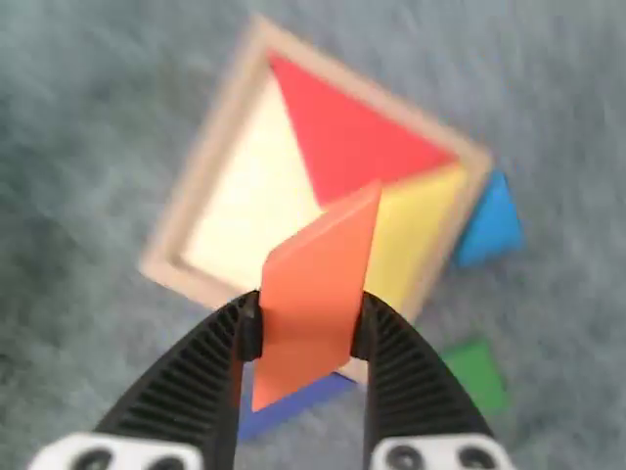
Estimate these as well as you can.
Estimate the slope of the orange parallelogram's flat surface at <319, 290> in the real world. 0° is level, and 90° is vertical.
17 degrees
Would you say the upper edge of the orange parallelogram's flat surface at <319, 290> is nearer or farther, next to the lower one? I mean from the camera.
Nearer
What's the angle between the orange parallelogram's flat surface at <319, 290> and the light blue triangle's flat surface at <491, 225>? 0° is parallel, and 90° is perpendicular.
18 degrees
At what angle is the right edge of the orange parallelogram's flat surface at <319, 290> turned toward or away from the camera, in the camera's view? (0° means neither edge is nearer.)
4 degrees away
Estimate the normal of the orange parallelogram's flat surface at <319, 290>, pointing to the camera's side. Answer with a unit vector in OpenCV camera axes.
[0.05, 0.38, -0.92]
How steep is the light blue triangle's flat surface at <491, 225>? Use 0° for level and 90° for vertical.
1 degree
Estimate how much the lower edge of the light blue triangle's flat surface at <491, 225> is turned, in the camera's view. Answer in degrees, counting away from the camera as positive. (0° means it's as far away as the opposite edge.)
4
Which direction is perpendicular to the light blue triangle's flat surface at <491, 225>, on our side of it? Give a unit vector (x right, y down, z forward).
[0.06, 0.08, -1.00]
